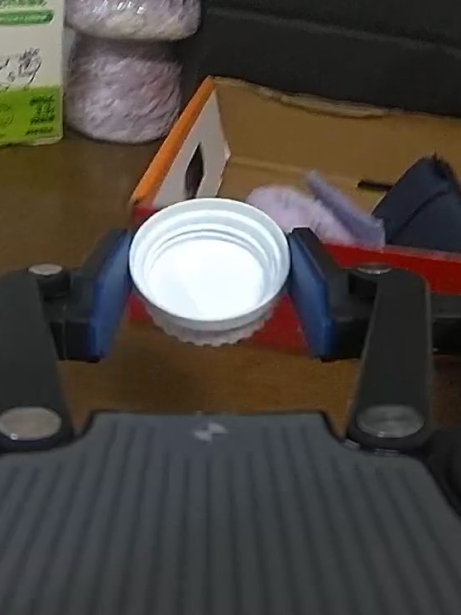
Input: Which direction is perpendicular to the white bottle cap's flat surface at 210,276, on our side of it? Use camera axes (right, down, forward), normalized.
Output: x=0.07, y=-0.43, z=-0.90
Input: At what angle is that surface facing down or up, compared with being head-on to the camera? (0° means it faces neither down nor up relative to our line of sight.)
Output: up by 28 degrees
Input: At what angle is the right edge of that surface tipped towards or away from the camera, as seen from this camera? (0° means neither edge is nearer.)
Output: away from the camera by 3 degrees
